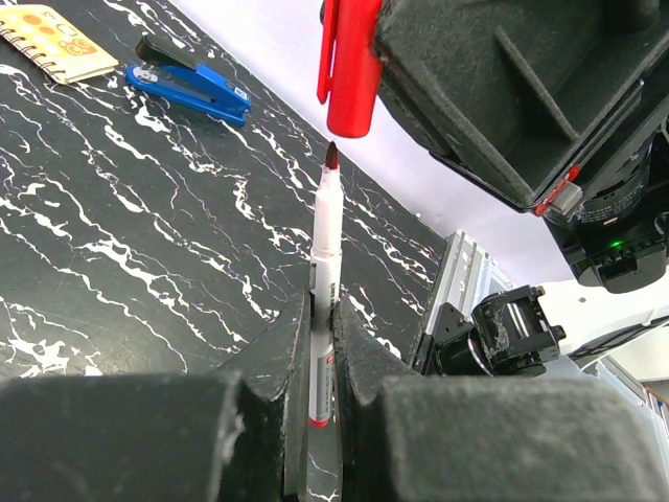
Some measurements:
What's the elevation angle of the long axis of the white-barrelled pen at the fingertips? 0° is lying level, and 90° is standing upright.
55°

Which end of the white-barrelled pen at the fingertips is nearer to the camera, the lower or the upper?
upper

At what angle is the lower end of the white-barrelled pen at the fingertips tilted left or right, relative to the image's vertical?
left by 4°

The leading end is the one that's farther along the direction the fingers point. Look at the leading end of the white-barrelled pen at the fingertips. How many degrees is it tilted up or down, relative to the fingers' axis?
up by 70°

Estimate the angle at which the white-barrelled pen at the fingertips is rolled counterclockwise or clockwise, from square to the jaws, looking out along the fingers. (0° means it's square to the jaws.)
clockwise by 3°

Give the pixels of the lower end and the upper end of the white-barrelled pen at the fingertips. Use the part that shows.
<316, 426> and <334, 142>

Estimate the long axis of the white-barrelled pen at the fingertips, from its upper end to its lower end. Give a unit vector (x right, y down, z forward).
[-0.06, 0.87, 0.49]

